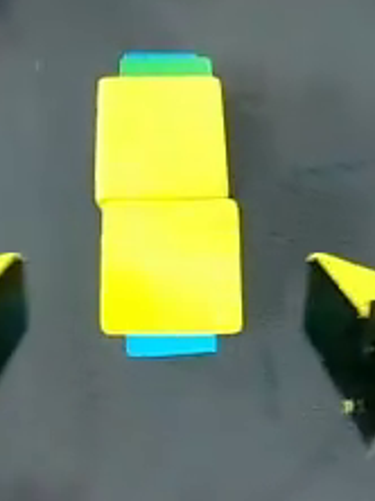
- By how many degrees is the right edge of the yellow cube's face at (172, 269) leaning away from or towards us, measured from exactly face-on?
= 0°.
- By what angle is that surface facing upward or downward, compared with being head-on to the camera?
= 3° upward.
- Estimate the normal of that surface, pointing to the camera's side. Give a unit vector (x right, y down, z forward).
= [0.04, -0.09, -0.99]
